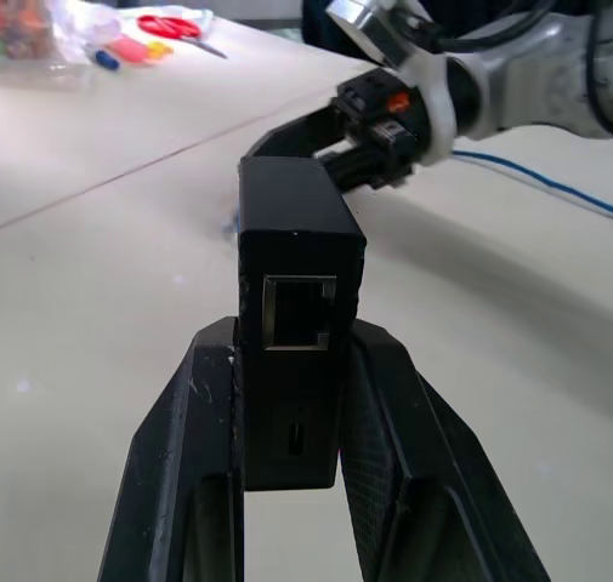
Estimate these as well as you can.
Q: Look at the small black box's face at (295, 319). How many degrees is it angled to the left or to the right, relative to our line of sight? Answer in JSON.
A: {"direction": "right", "degrees": 8}
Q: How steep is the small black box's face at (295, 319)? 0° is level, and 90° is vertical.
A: 68 degrees
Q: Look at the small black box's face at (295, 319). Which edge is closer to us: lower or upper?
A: Upper
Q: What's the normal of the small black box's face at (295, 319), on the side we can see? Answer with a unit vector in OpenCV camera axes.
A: [0.15, 0.31, -0.94]
